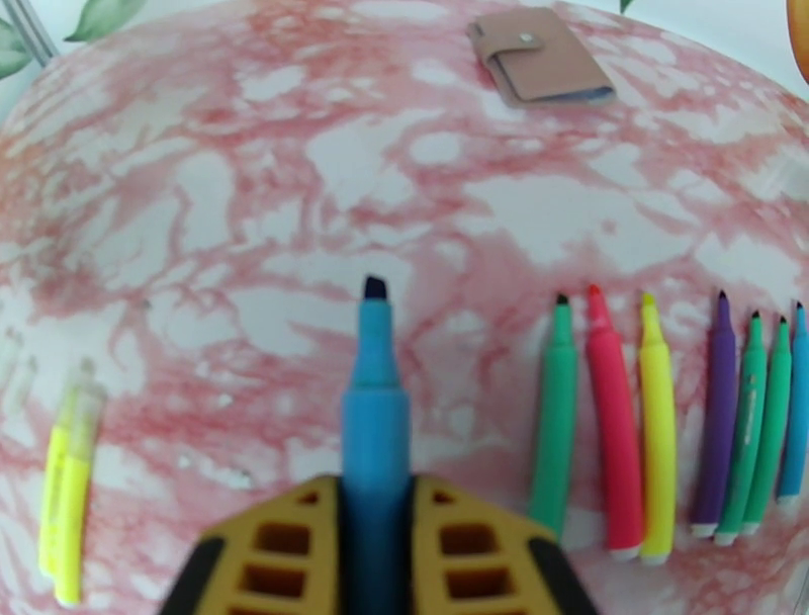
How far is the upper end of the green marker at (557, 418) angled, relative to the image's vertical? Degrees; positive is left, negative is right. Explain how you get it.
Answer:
Ends: upper (561, 294); lower (542, 539)
Result: -4
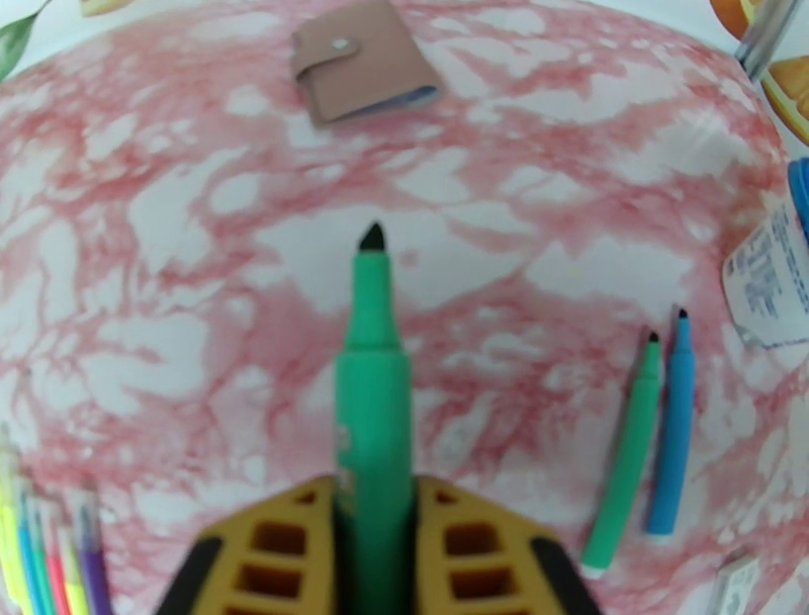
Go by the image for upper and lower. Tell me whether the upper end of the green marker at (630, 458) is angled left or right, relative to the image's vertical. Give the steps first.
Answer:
Ends: upper (654, 333); lower (589, 577)
Result: right
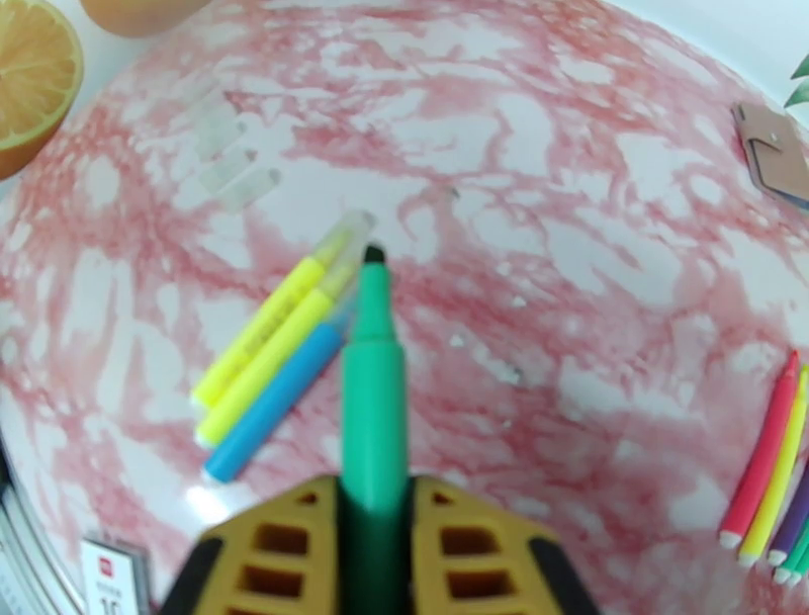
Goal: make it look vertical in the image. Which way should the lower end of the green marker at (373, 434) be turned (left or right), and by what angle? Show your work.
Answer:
Ends: lower (372, 614); upper (376, 245)
Result: turn it 1° right
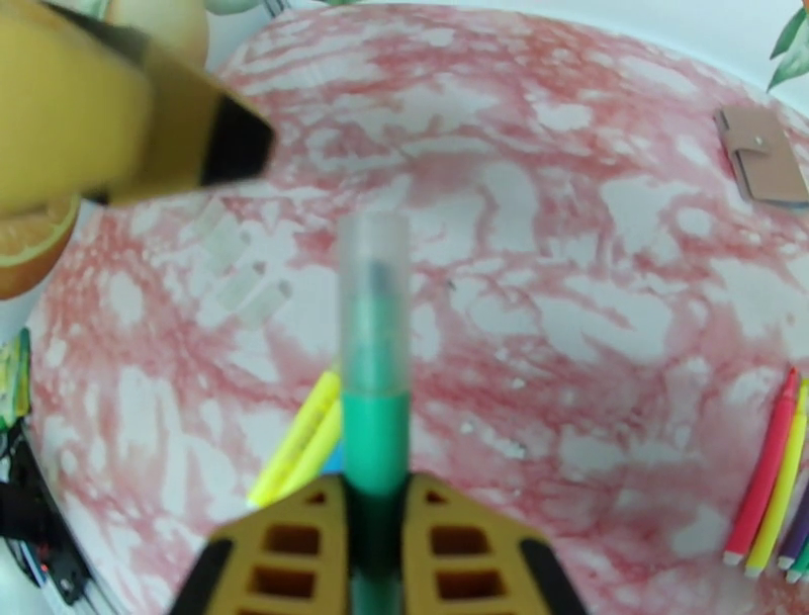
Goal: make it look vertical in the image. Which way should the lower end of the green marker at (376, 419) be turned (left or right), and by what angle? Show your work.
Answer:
Ends: lower (376, 614); upper (377, 214)
Result: 0°
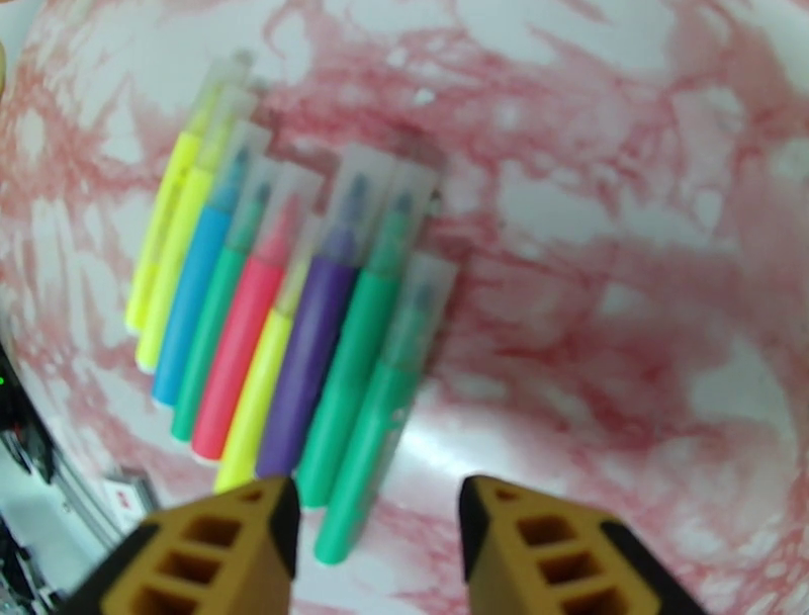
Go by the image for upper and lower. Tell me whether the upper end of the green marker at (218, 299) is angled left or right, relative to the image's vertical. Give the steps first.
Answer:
Ends: upper (271, 160); lower (180, 441)
Result: right
